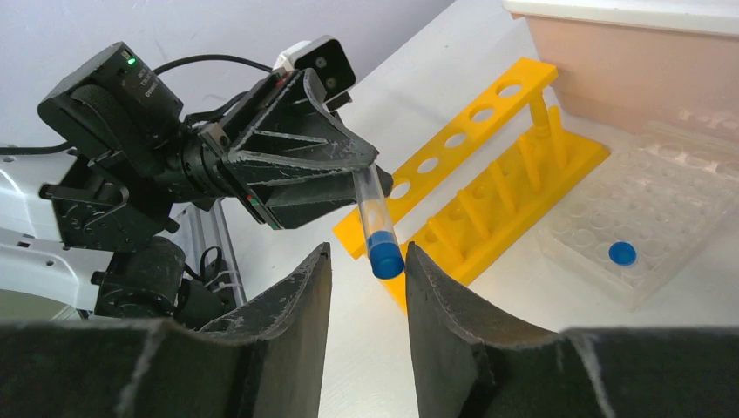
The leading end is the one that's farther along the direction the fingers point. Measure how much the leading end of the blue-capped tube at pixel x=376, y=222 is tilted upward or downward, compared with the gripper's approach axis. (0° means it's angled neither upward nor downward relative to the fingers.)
downward by 13°

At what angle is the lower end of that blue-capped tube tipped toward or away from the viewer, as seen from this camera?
toward the viewer by 51°

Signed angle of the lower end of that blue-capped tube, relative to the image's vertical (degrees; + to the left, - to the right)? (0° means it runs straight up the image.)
-13

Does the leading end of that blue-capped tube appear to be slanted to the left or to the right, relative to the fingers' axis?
to the left

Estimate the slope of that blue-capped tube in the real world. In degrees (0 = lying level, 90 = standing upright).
6°

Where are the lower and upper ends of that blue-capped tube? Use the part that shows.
x=389, y=278 and x=363, y=166

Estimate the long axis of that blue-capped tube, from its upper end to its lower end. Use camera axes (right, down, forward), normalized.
x=0.14, y=0.61, z=-0.78

